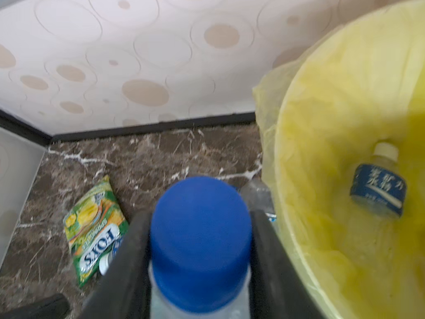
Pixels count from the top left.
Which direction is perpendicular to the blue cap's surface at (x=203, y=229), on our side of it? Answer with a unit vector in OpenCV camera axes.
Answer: x=0.02, y=-0.56, z=-0.83
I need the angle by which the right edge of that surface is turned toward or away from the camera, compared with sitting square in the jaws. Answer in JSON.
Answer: {"direction": "none", "degrees": 0}
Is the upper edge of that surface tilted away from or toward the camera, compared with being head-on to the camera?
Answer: away
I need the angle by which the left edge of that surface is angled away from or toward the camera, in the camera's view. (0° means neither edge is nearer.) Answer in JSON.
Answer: {"direction": "none", "degrees": 0}
